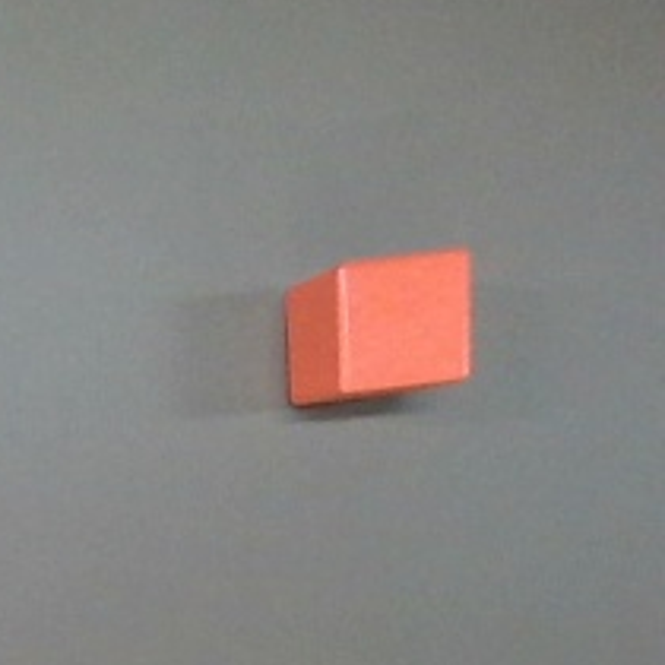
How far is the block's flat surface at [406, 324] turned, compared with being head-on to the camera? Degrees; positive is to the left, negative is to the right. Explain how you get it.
Normal (right, down, forward): x=0.31, y=-0.05, z=-0.95
Result: -20
